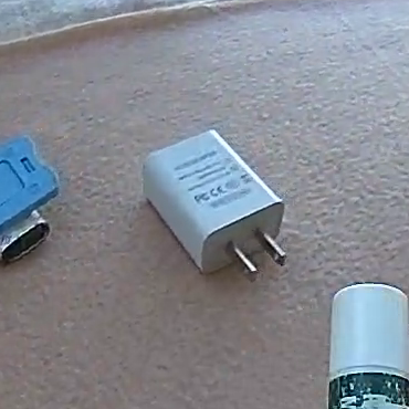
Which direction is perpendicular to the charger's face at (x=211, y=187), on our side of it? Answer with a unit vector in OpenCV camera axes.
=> (0.01, -0.67, -0.74)
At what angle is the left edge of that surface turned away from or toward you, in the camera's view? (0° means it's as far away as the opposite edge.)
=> toward by 2 degrees
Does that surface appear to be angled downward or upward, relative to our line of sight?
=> up
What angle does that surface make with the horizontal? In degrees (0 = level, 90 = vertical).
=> 1 degree
